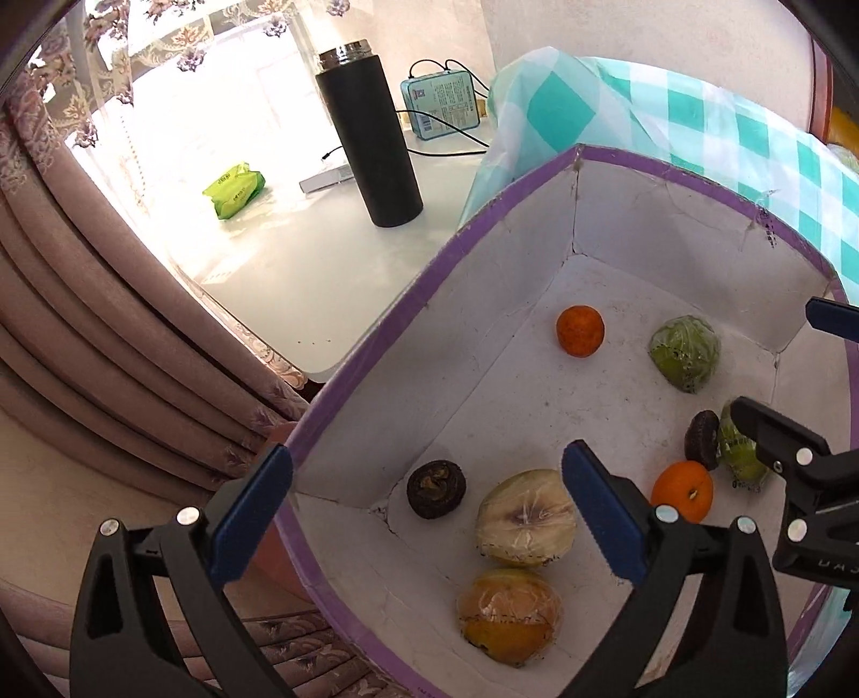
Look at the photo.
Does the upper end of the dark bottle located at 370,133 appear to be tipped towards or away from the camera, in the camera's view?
towards

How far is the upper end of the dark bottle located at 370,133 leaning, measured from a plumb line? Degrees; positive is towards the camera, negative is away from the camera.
-3

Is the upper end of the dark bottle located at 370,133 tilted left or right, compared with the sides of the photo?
left

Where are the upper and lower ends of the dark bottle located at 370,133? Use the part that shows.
337,47 and 402,223

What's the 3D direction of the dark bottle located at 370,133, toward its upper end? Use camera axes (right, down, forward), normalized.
x=-0.23, y=-0.57, z=-0.79

